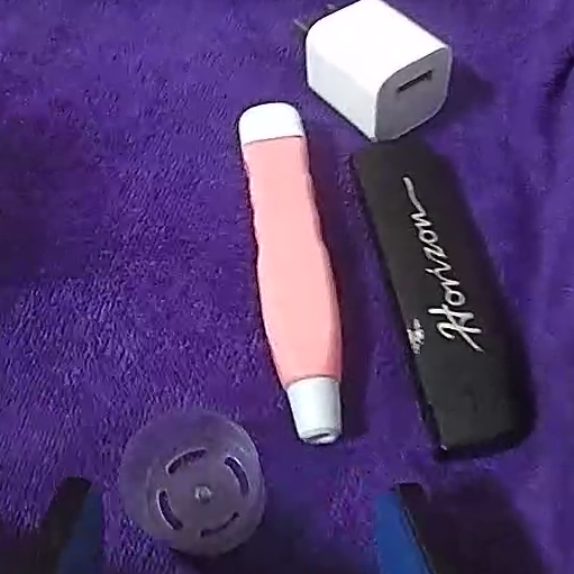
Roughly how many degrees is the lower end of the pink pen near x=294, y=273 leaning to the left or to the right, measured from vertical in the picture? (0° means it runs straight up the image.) Right by 10°.
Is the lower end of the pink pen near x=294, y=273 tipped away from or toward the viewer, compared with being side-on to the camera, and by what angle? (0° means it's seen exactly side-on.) Toward by 32°.
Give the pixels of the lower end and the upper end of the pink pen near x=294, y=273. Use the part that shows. x=321, y=444 and x=264, y=103
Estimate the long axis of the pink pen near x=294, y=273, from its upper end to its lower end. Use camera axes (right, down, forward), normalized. [0.14, 0.87, -0.48]
